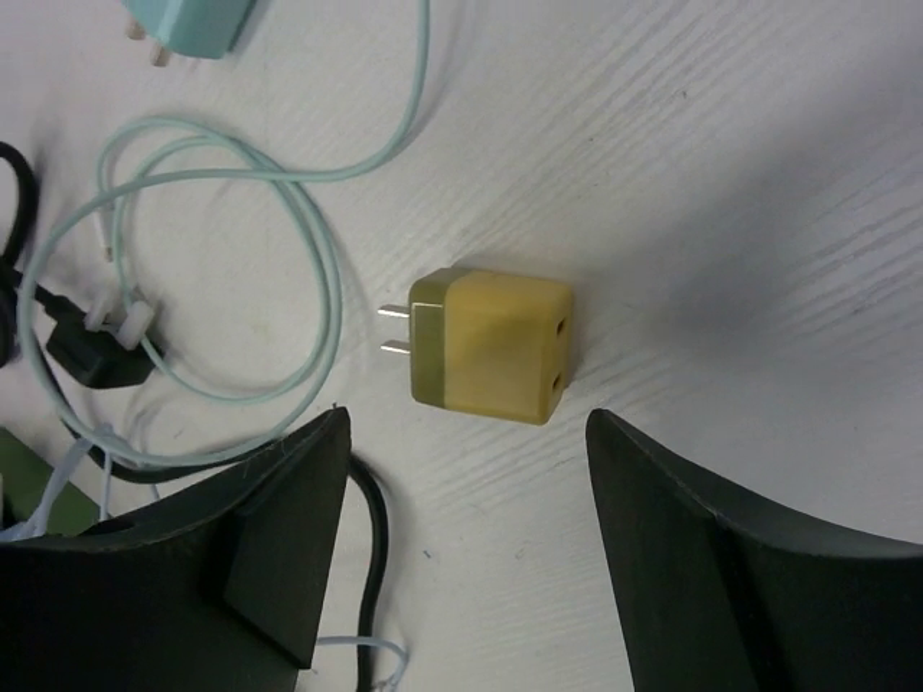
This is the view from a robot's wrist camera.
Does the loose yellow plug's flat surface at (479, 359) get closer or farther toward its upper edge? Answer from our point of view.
Closer.
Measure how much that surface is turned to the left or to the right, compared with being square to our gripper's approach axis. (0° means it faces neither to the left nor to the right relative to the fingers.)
22° to the left.
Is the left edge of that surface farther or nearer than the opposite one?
Farther.
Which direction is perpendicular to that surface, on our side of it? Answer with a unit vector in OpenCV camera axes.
[-0.36, 0.35, -0.86]
